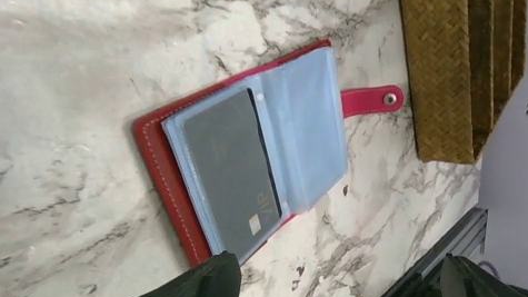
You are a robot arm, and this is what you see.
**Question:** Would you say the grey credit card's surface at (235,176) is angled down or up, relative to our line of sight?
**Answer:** down

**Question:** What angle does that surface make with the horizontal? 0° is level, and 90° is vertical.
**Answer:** 4°

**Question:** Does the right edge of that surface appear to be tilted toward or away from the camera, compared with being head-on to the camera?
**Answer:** away

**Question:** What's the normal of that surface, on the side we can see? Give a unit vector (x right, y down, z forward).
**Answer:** (0.79, 0.07, -0.61)

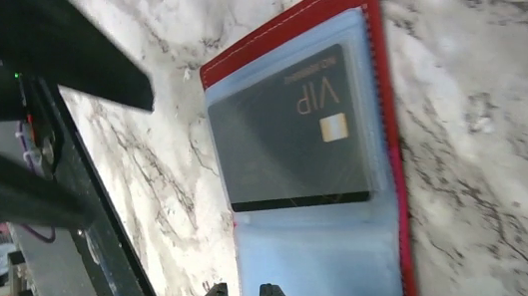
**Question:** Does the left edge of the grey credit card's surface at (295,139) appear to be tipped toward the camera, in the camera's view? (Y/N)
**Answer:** N

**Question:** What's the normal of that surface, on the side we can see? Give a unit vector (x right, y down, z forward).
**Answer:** (-0.74, 0.12, -0.66)

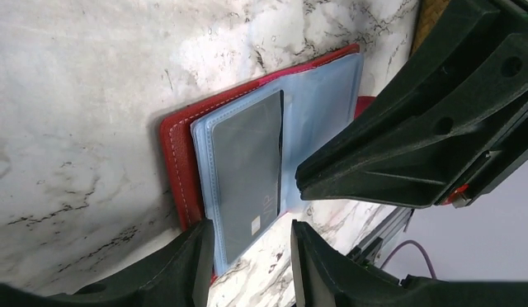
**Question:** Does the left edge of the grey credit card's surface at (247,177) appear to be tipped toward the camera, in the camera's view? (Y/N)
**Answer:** Y

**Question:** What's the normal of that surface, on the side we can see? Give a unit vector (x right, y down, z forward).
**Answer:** (0.80, 0.31, -0.51)

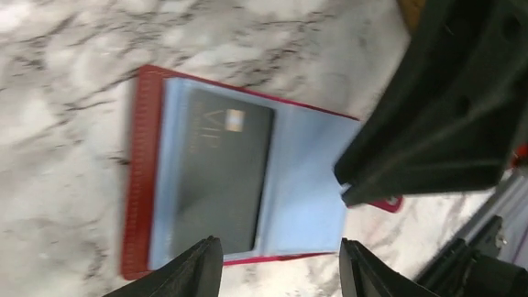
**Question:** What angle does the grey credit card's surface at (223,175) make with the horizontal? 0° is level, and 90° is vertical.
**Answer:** 2°

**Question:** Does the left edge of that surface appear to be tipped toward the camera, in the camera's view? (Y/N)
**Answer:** Y

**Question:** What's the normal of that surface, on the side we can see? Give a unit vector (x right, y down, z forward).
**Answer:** (0.59, 0.15, -0.79)

